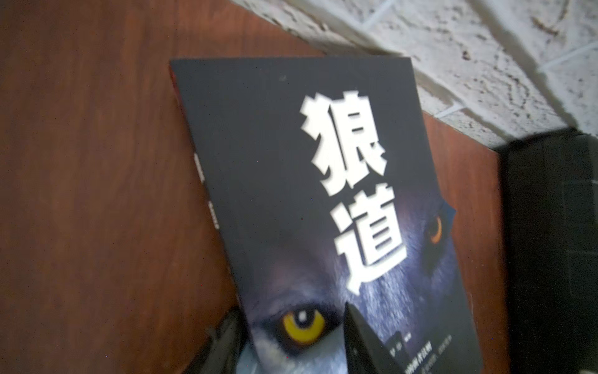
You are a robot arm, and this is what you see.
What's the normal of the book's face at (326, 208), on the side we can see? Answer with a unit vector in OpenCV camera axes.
x=0.48, y=-0.13, z=-0.87
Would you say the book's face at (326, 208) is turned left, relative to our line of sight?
no
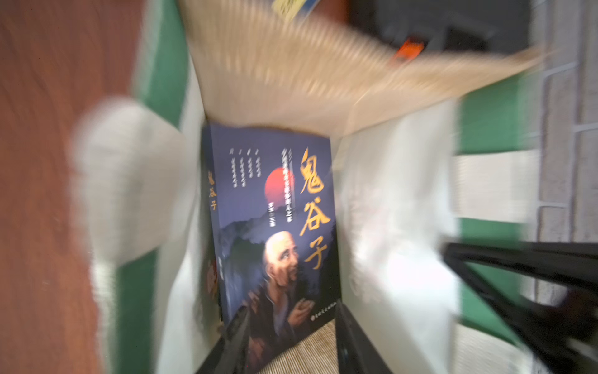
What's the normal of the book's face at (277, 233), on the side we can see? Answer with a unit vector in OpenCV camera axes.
x=0.66, y=-0.03, z=-0.75
